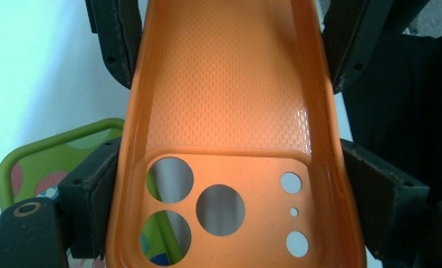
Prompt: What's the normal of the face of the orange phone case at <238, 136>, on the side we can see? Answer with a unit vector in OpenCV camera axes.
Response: x=0.09, y=-0.35, z=-0.93

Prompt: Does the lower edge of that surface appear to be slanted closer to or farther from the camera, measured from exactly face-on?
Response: closer

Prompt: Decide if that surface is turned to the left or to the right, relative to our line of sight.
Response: right

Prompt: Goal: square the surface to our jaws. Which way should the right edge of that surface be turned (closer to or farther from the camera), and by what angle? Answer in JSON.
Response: {"turn": "closer", "degrees": 2}

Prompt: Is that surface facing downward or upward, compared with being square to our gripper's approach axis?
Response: up

